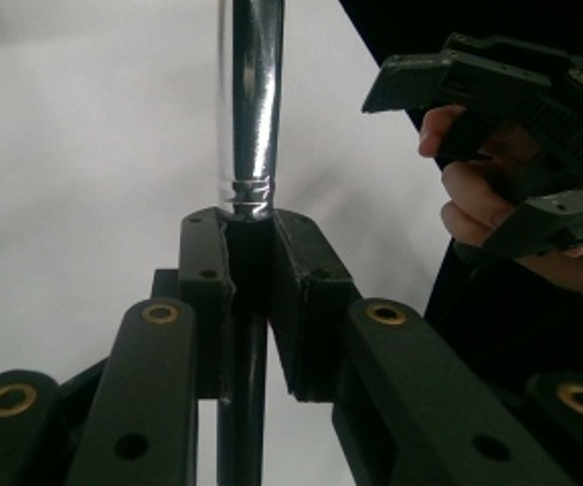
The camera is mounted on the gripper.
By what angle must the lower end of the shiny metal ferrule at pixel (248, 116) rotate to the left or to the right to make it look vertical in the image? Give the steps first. Ends: lower (244, 219); upper (252, 0)
Result: Turn it 2 degrees to the right
